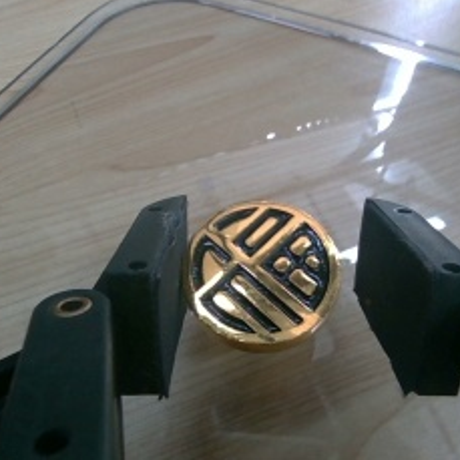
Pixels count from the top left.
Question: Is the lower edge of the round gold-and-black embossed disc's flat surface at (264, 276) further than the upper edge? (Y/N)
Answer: N

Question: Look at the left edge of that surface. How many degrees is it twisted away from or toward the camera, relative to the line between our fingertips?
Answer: away from the camera by 2 deg

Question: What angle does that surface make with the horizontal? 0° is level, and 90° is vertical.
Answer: 3 deg

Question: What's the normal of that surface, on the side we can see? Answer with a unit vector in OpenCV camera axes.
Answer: x=-0.04, y=-0.46, z=-0.88

